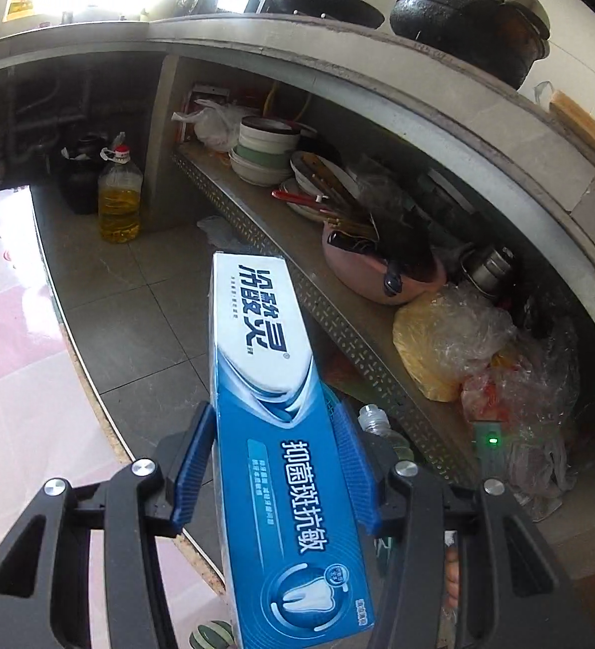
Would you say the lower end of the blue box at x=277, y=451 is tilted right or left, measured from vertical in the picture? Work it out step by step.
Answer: Ends: lower x=309, y=646; upper x=247, y=248
Result: Right.
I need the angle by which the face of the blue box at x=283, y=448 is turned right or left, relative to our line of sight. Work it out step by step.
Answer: Normal (right, down, forward): [0.18, -0.63, -0.76]
Result: Right by 9°.
